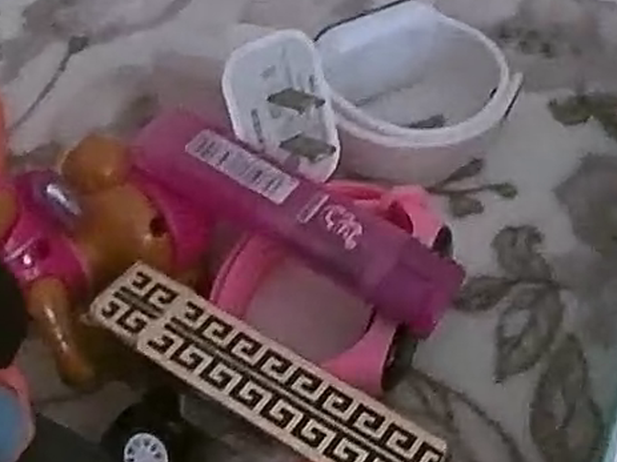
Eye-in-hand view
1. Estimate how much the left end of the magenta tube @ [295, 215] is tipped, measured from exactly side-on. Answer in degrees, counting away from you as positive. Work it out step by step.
Ends: left [136, 132]; right [452, 301]
Axis, right to left (right, down, forward): [-0.85, -0.46, 0.25]
Result: 16
